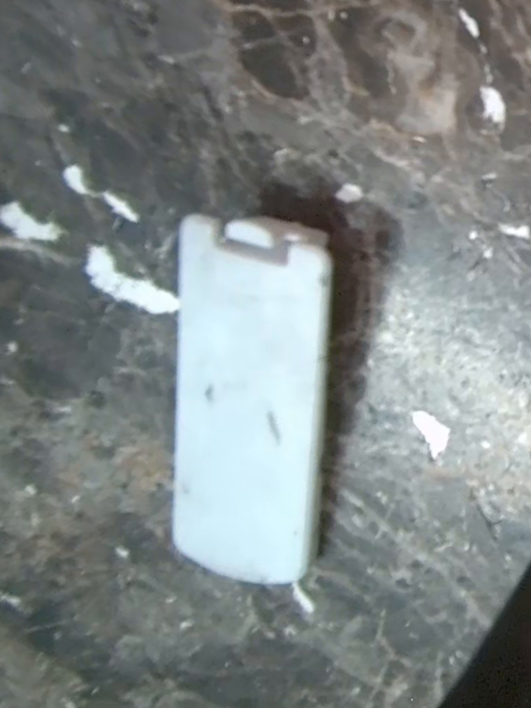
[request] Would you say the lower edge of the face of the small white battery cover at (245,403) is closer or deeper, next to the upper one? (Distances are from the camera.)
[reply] deeper
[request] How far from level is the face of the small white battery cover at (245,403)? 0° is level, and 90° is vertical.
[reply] 6 degrees
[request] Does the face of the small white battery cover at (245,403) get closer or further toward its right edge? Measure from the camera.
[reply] closer
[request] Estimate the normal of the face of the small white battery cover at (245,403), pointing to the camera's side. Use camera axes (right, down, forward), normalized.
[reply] (-0.60, 0.40, -0.69)
